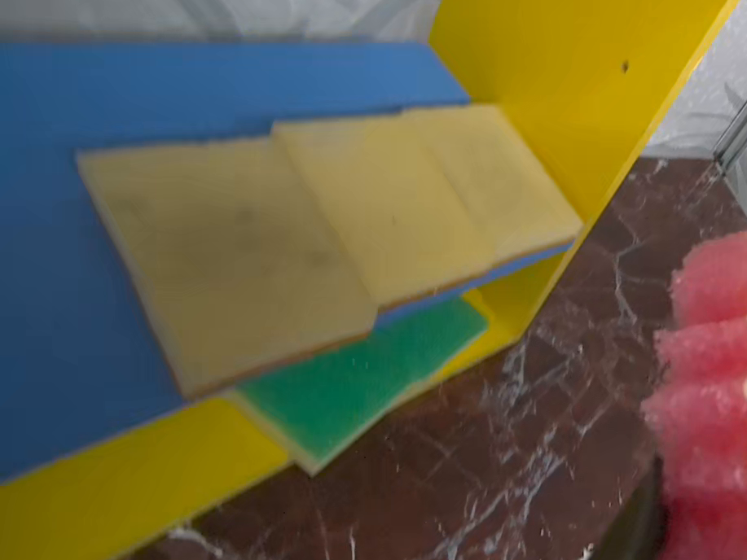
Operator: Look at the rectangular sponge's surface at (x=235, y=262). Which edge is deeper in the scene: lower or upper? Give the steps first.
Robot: Normal (right, down, forward): [0.18, -0.56, -0.81]
Result: Upper
